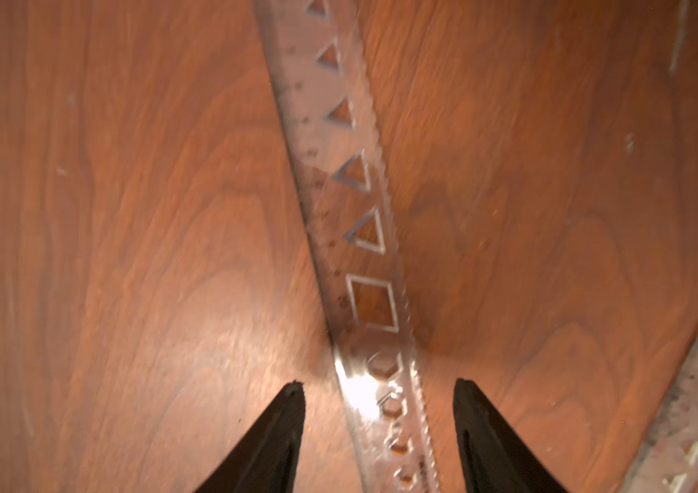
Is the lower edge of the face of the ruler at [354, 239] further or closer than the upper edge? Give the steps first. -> Normal (right, down, forward): [-0.05, 0.19, -0.98]
Result: Further.
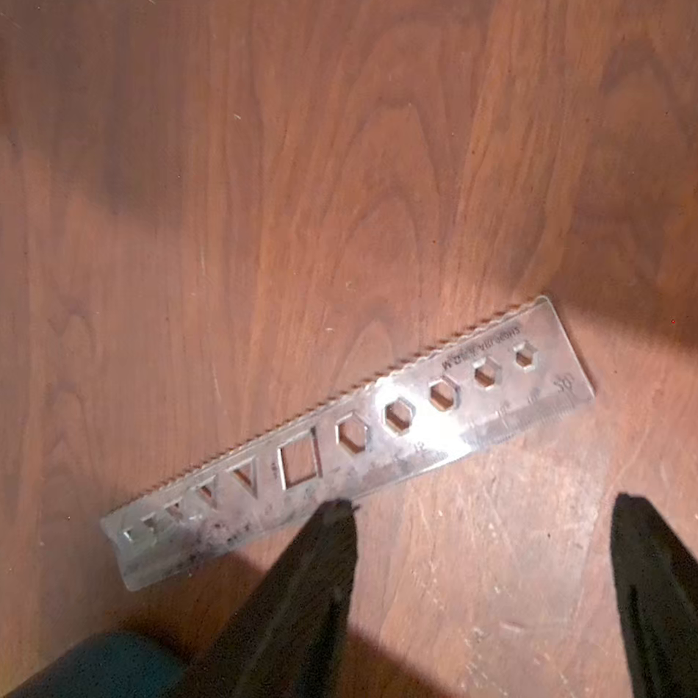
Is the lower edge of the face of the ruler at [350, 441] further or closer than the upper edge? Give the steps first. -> Normal (right, down, forward): [-0.54, 0.28, -0.79]
Result: Further.
